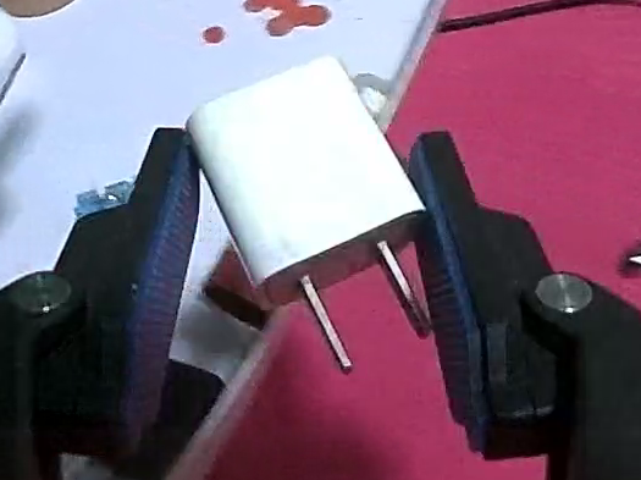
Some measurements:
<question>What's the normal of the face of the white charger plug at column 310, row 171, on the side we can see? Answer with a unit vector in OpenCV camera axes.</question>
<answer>[-0.06, -0.27, -0.96]</answer>
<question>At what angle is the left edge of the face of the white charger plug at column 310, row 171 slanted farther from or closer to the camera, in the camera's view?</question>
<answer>farther by 4 degrees</answer>
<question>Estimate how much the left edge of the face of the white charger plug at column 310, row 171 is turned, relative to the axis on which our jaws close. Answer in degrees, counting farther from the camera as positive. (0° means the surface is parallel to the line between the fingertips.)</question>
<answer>5</answer>
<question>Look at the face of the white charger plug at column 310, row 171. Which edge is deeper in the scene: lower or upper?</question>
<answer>upper</answer>
